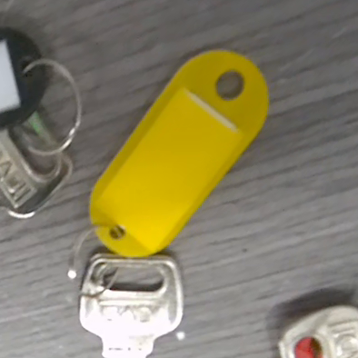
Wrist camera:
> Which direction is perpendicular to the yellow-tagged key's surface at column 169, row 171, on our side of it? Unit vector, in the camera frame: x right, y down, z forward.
x=0.05, y=0.10, z=-0.99
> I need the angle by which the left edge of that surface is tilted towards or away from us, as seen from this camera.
Towards by 2°.
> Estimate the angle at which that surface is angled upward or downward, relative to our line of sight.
Down by 5°.
